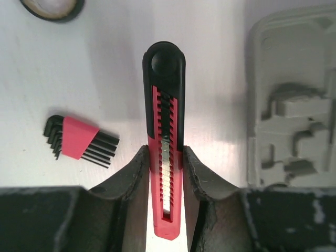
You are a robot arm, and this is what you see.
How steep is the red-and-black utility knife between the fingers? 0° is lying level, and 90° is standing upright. 7 deg.
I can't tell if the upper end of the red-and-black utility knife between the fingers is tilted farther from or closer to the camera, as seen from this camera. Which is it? Closer to the camera.
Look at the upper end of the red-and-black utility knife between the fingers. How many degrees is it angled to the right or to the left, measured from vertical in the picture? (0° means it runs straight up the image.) 2 deg to the left.
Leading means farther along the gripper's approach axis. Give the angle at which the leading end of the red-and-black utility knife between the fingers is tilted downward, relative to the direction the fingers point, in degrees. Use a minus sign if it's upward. -66
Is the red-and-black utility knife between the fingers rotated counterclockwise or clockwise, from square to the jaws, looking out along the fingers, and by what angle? 1 deg counterclockwise.
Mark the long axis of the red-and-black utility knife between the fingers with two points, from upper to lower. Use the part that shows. (162, 41) and (169, 239)
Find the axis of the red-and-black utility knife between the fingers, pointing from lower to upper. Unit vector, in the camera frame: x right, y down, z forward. [-0.03, -0.90, -0.43]
